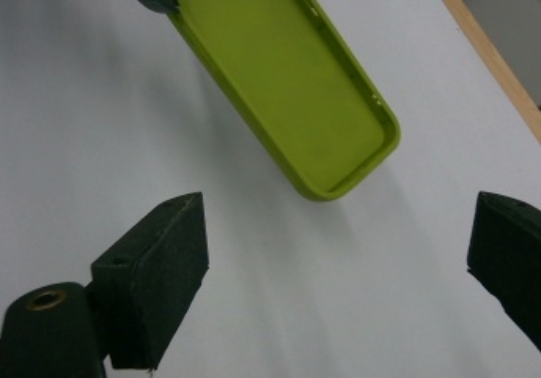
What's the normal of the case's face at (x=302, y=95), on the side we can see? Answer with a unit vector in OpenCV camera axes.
x=0.28, y=-0.19, z=-0.94
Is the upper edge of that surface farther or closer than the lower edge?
Farther
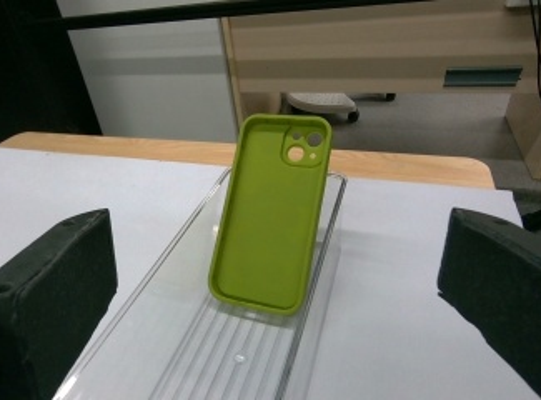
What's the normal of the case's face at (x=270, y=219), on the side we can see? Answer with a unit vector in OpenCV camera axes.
x=-0.22, y=-0.26, z=-0.94
